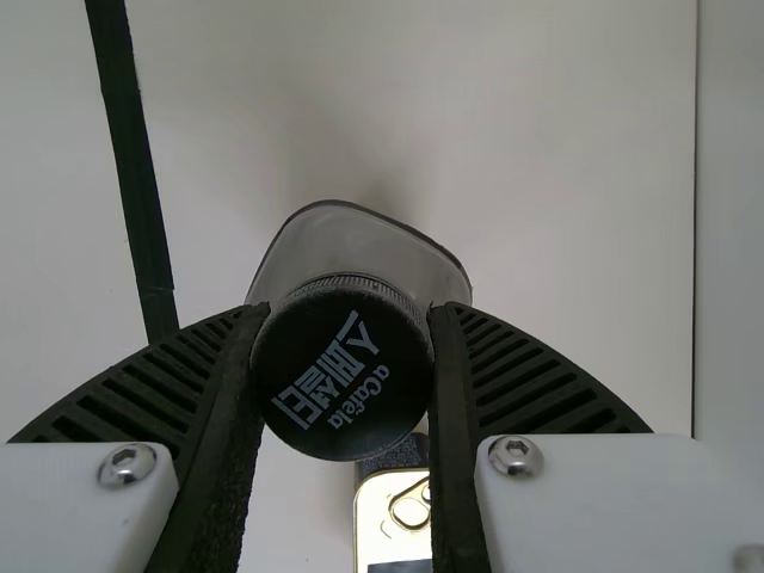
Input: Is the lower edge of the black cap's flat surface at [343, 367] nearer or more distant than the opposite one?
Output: More distant.
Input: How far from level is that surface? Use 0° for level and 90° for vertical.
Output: 4 degrees.
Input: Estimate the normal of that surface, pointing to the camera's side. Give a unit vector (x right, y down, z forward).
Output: (0.00, 0.20, -0.98)
